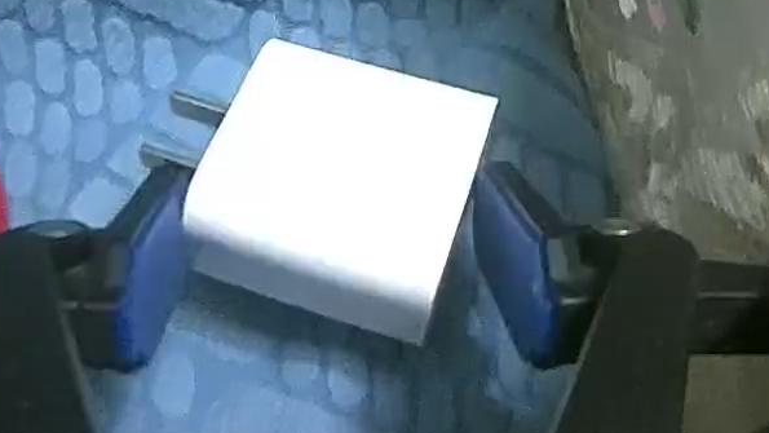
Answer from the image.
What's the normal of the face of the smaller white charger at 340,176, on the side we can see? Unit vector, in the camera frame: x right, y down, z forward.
x=0.02, y=-0.48, z=-0.88
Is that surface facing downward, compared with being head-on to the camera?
No.
